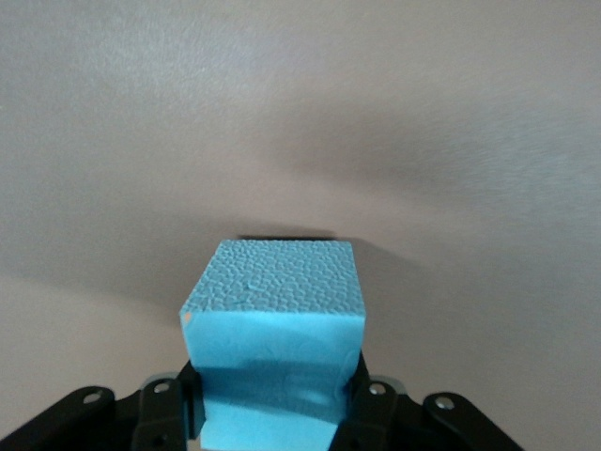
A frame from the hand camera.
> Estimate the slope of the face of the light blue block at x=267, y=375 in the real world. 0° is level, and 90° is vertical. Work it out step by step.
Normal (right, down, forward): (-0.05, 0.33, -0.94)
Up: (-0.06, 0.31, -0.95)
Result: 1 deg.
